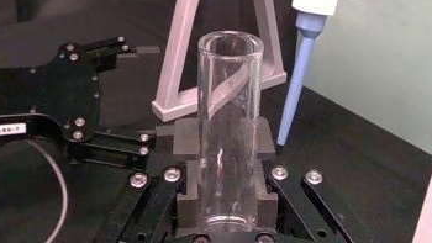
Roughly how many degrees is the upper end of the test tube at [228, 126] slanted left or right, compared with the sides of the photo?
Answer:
1° right.
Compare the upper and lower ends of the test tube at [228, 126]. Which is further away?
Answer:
Lower.
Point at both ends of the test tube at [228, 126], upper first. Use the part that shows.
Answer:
[229, 31] and [227, 231]
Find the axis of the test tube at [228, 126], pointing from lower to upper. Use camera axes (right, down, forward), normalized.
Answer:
(0.01, -0.91, -0.41)
